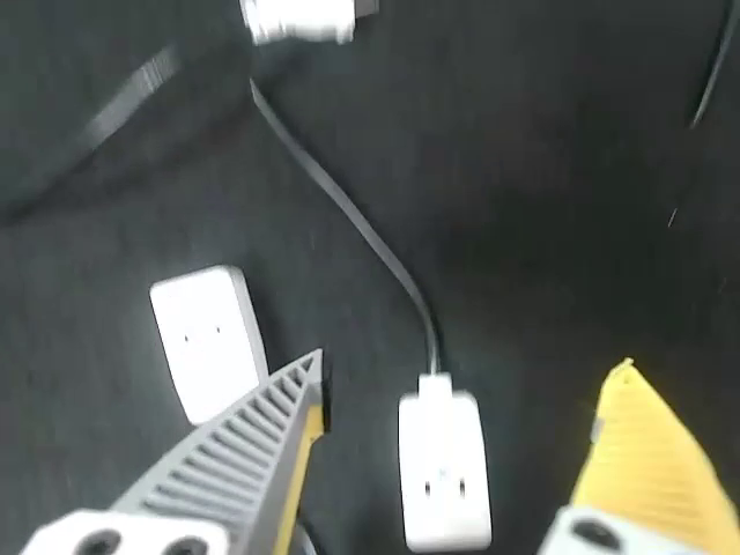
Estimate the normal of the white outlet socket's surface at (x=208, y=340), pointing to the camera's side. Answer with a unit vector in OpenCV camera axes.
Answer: [-0.04, 0.04, -1.00]
